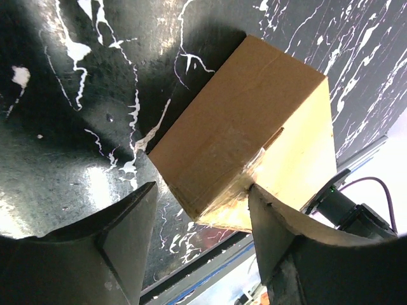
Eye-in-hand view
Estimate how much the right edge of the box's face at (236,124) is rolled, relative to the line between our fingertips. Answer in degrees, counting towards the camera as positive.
28

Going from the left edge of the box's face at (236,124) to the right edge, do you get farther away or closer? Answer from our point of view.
Closer

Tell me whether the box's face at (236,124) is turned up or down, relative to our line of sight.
Up

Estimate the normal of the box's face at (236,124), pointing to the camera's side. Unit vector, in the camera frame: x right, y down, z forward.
[-0.46, -0.27, -0.85]

